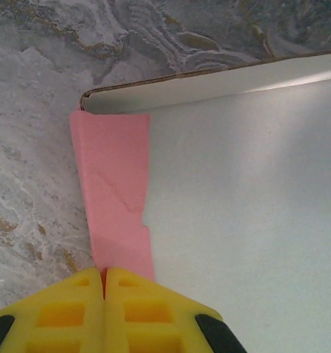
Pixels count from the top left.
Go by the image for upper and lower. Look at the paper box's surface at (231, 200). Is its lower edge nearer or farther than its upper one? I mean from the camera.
Farther
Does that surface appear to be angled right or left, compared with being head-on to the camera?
Right
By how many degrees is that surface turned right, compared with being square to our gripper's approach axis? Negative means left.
2
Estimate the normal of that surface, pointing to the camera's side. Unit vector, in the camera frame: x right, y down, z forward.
x=0.24, y=0.09, z=-0.97
